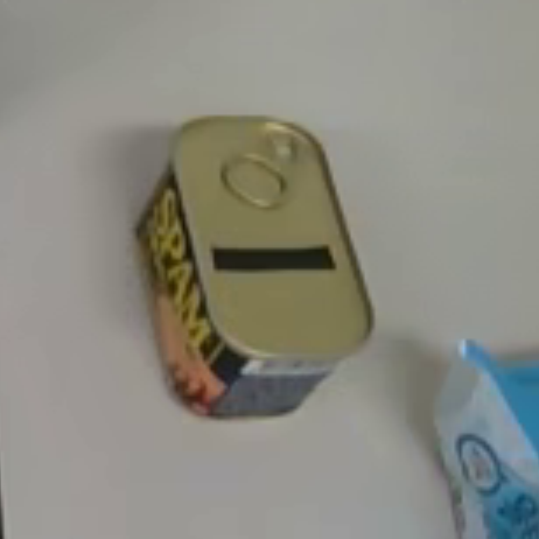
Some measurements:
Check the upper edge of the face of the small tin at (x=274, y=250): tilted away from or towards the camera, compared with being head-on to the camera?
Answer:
away from the camera
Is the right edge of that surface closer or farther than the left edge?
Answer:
farther
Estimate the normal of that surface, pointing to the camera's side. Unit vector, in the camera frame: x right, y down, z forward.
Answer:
x=0.33, y=-0.56, z=-0.76
